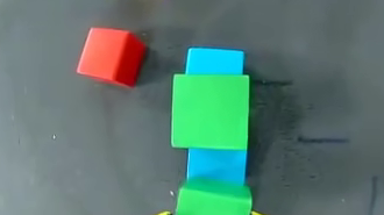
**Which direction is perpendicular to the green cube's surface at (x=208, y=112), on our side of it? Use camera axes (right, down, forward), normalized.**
(-0.19, -0.05, -0.98)

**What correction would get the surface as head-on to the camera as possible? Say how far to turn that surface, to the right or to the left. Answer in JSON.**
{"turn": "right", "degrees": 7}

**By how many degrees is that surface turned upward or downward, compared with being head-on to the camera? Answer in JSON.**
{"direction": "up", "degrees": 2}

